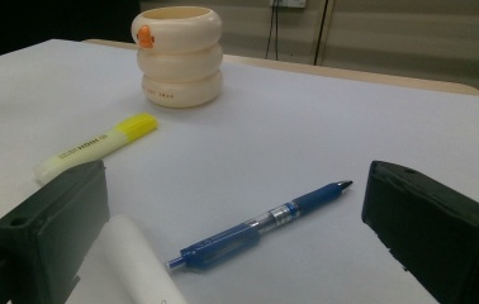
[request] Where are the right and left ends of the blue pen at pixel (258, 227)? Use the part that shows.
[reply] (350, 180) and (168, 273)
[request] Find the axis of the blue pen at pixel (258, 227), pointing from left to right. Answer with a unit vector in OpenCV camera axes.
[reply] x=0.84, y=-0.32, z=0.44
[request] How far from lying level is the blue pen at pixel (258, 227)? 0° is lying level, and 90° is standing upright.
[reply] 1 degree
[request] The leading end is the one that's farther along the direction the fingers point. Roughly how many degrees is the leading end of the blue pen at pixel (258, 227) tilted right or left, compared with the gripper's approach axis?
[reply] 64 degrees right
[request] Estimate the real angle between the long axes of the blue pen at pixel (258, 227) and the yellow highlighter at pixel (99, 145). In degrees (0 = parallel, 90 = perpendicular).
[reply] 22 degrees
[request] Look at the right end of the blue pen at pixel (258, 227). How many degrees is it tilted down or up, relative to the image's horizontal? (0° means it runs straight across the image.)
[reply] 27 degrees up
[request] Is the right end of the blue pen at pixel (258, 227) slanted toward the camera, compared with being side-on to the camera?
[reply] No
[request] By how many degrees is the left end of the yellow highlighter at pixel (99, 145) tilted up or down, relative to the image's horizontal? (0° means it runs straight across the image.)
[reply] 26 degrees down
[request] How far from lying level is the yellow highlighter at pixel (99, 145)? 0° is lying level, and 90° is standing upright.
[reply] 2 degrees
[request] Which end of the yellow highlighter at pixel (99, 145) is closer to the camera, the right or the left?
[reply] The left end
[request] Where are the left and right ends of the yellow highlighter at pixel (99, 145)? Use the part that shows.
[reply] (36, 176) and (155, 118)
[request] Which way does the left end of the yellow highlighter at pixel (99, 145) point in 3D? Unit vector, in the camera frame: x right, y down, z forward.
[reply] x=-0.57, y=0.44, z=-0.69
